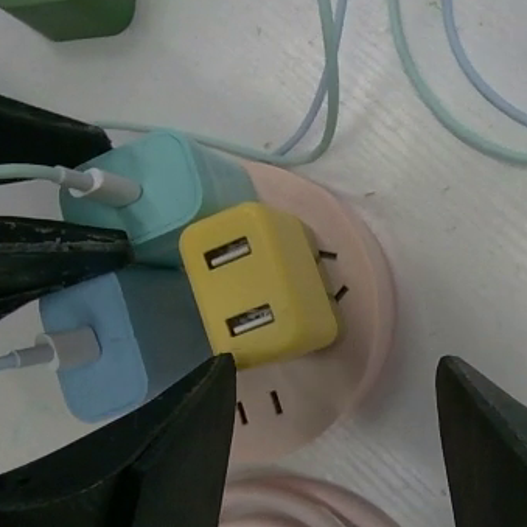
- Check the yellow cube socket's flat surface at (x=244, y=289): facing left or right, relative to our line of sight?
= left
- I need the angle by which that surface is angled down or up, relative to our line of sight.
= up by 1 degree
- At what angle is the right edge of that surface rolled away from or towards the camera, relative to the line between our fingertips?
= towards by 11 degrees
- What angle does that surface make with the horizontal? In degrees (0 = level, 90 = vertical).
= 4 degrees
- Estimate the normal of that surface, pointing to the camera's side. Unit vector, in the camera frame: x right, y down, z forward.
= [-0.31, -0.07, -0.95]
